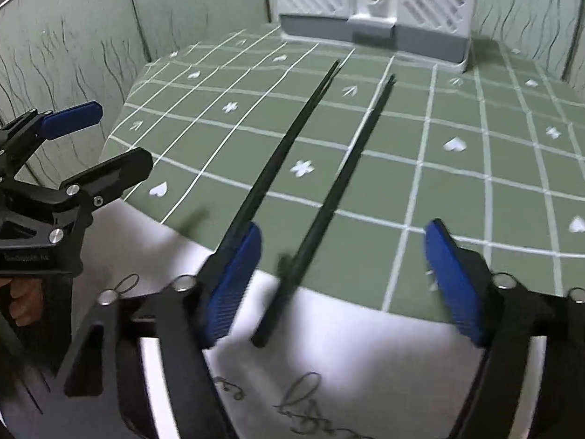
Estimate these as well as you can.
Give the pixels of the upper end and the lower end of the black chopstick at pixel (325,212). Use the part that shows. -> (394,76) and (255,346)
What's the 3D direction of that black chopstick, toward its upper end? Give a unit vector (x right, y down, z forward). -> (0.46, -0.78, 0.42)
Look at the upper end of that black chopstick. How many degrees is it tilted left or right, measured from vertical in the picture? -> 27 deg right
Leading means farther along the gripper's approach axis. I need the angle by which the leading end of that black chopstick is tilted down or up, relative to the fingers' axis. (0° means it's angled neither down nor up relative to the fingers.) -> 31 deg up
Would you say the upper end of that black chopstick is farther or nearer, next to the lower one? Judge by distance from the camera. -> farther
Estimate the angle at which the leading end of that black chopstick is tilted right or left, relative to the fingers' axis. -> 25 deg right
